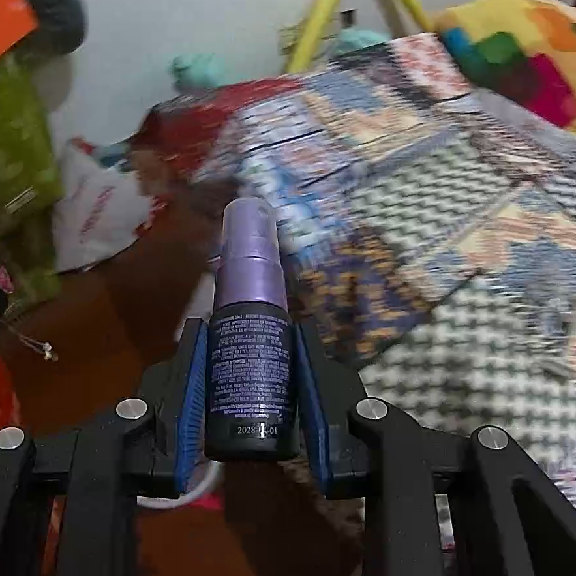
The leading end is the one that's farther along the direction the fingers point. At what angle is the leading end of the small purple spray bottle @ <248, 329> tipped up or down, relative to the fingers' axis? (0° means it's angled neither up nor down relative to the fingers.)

32 degrees up.

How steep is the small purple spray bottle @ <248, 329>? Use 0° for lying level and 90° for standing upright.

3 degrees.

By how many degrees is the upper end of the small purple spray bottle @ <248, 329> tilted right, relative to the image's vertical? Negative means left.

0

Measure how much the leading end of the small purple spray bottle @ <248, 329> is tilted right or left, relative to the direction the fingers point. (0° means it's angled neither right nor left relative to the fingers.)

1 degree right.

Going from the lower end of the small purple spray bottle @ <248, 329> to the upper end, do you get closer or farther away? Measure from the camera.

Farther away.

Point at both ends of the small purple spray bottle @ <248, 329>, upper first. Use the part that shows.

<248, 197> and <248, 460>

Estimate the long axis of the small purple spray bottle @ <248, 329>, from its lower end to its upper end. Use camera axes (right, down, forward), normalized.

[-0.06, -0.81, 0.58]

